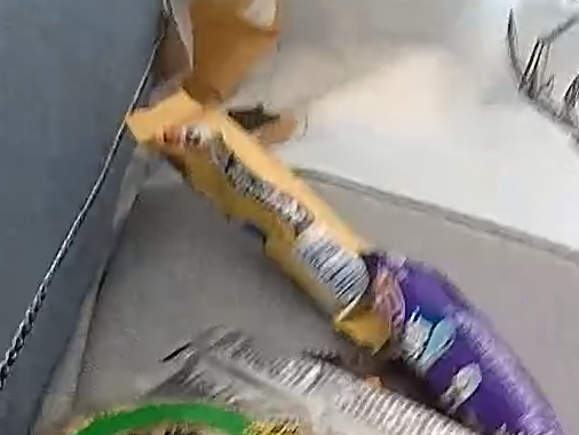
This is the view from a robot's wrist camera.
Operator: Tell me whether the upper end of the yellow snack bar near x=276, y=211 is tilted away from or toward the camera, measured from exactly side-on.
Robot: away
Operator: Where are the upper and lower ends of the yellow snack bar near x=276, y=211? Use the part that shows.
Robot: x=153, y=93 and x=392, y=338
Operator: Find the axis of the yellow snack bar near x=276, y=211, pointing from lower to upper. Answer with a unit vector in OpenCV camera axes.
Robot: (-0.66, -0.71, 0.24)
